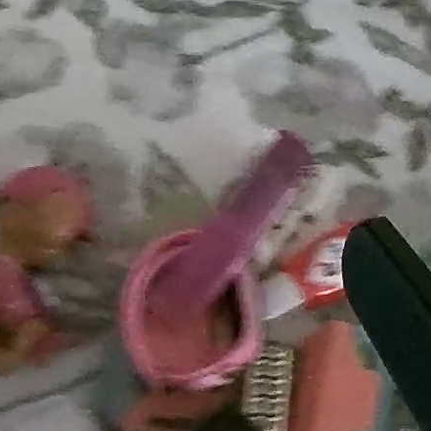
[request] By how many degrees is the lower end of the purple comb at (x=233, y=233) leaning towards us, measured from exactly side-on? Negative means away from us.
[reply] 2
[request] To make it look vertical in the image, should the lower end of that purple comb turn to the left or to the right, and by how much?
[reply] Turn it to the right by 39°
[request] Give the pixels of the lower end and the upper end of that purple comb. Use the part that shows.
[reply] (x=159, y=321) and (x=303, y=140)
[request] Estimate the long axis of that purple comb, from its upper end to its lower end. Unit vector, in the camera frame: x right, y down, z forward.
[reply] x=-0.62, y=0.78, z=-0.04
